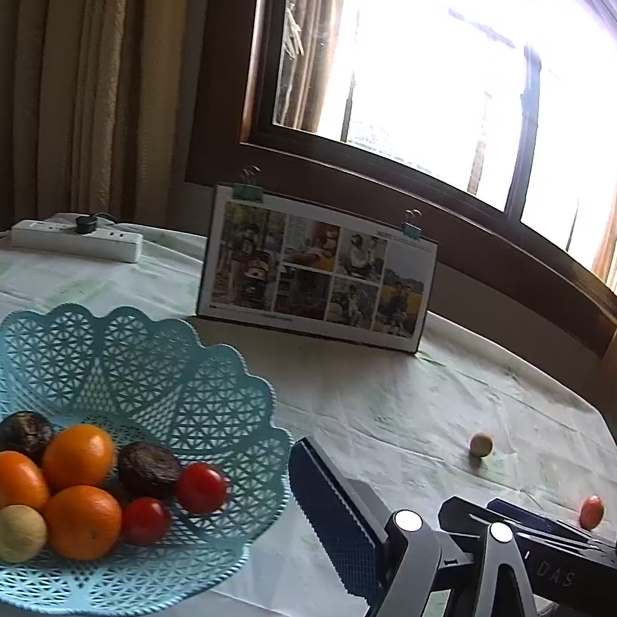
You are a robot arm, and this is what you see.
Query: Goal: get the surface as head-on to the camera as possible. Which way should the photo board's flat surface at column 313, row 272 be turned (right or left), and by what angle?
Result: turn it left by 21 degrees
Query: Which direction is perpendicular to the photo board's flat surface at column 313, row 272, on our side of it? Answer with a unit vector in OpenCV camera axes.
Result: [0.35, 0.19, -0.92]
